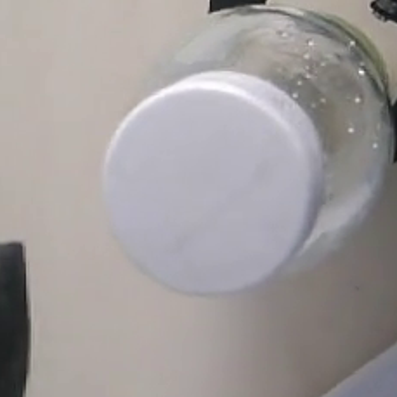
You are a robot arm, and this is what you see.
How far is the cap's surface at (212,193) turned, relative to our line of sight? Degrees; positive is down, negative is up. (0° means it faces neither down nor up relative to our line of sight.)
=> 7
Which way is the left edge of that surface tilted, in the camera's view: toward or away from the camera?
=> Away from the camera
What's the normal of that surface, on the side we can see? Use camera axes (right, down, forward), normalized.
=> (-0.32, 0.11, -0.94)
